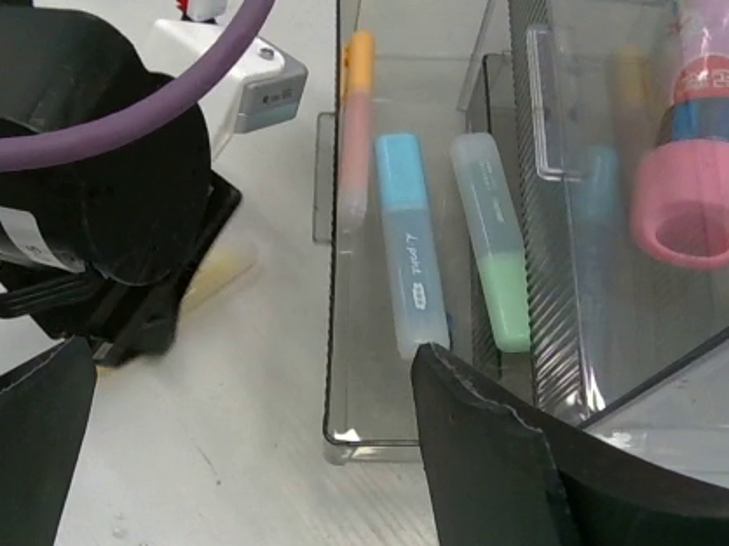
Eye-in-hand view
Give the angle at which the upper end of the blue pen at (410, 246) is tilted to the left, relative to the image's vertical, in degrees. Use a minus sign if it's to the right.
7

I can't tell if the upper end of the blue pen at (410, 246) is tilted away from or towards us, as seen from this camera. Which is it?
Away from us.

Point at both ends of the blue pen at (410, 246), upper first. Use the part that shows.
(396, 133) and (424, 358)

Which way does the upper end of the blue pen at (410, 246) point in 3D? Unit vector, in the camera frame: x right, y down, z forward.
(-0.09, -0.93, 0.36)

